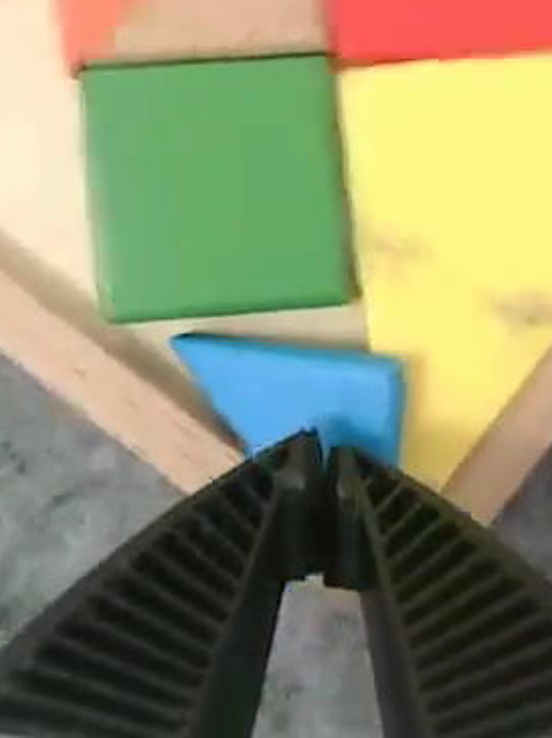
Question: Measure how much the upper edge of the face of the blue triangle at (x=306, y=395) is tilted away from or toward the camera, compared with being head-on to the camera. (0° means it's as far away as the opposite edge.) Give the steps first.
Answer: Normal (right, down, forward): x=-0.23, y=0.28, z=-0.93
Result: 18° toward the camera

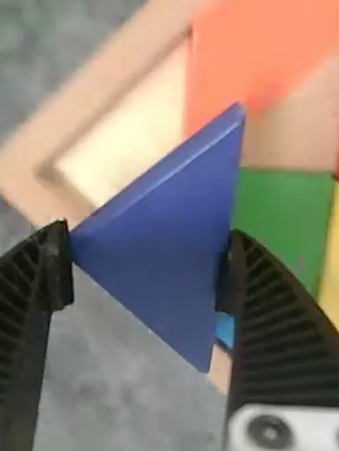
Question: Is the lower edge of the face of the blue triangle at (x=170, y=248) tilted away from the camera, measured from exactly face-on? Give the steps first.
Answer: Normal (right, down, forward): x=0.13, y=0.47, z=-0.87
Result: yes

